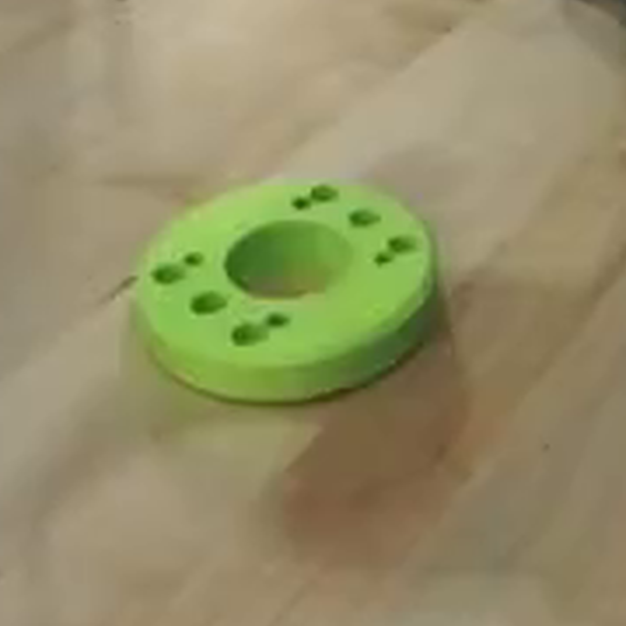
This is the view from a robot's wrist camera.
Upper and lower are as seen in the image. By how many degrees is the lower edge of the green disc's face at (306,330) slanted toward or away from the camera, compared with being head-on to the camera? 47° toward
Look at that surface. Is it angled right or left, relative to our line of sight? left
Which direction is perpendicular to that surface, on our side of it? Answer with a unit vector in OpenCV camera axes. x=-0.10, y=-0.74, z=-0.67
